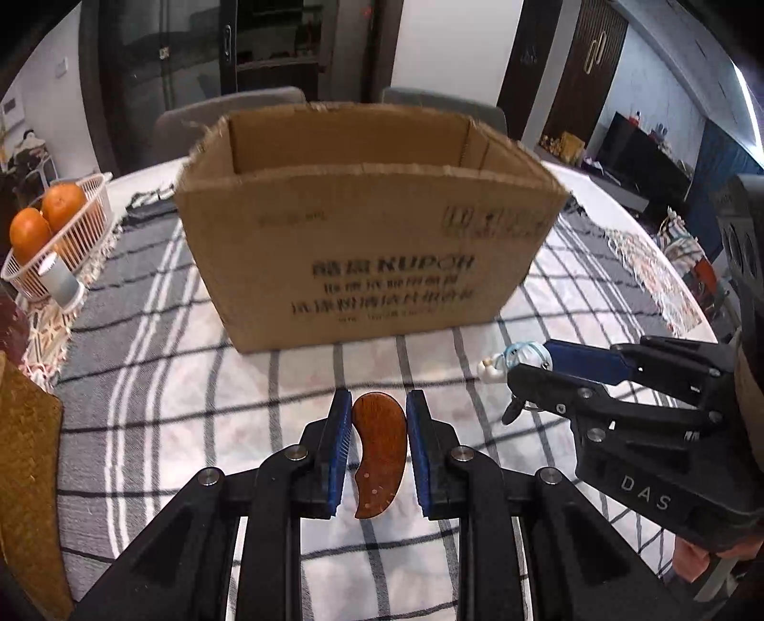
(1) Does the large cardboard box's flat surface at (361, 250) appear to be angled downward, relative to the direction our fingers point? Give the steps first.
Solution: Normal (right, down, forward): x=0.22, y=0.78, z=-0.58
Fingers: x=-0.02, y=-0.22, z=0.98
Result: yes
